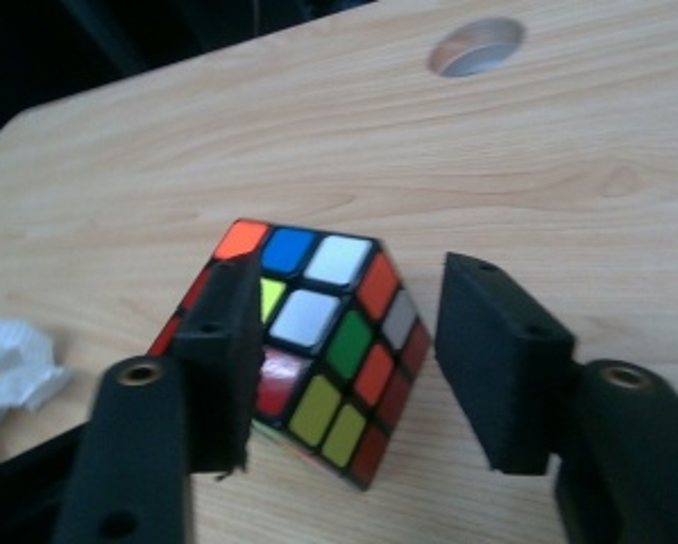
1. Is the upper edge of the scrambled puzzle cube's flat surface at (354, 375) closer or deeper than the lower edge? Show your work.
Normal (right, down, forward): x=0.79, y=0.16, z=-0.59
Result: closer
